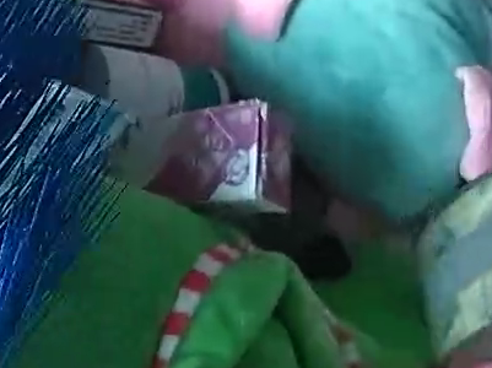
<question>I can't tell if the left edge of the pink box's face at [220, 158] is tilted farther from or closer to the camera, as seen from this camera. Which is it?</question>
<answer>farther</answer>
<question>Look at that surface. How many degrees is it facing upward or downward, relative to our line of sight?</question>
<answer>13 deg up</answer>
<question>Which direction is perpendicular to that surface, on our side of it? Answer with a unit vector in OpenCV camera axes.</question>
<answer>(-0.40, -0.18, -0.90)</answer>
